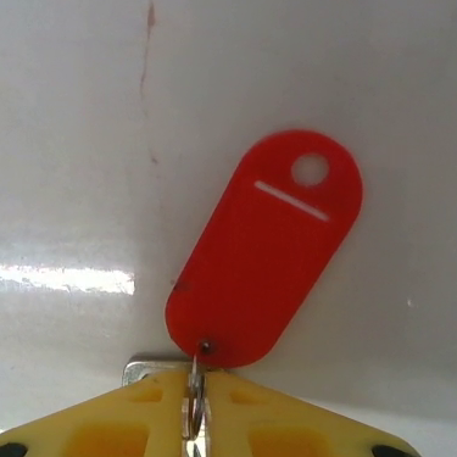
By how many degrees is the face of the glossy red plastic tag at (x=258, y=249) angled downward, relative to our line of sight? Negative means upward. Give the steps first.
Normal (right, down, forward): (-0.11, 0.32, -0.94)
Result: 21
